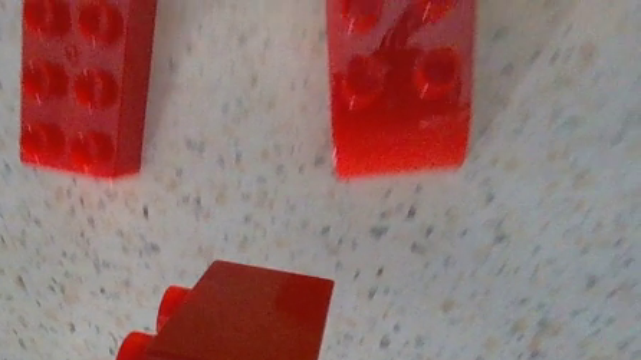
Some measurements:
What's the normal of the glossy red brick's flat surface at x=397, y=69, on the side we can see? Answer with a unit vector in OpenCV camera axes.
(-0.11, 0.18, -0.98)
